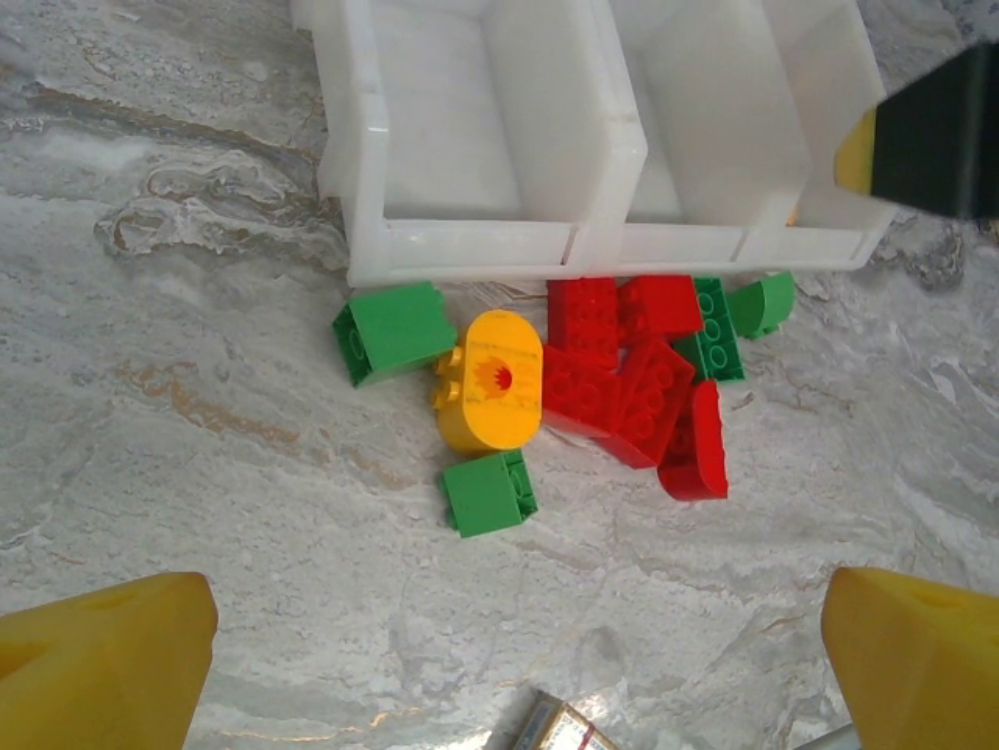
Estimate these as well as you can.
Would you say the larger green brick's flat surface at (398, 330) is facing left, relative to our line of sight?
nope

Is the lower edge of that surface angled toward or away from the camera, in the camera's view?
toward

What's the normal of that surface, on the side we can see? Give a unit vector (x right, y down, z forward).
[0.45, -0.21, -0.87]

